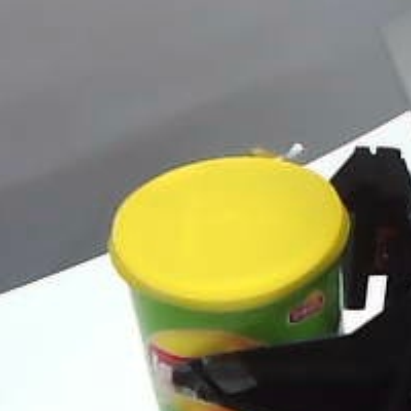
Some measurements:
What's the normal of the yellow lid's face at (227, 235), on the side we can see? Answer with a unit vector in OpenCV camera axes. x=-0.06, y=-0.79, z=-0.61
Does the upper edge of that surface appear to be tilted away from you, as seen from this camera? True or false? True.
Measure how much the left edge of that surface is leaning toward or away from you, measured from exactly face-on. 4° away.
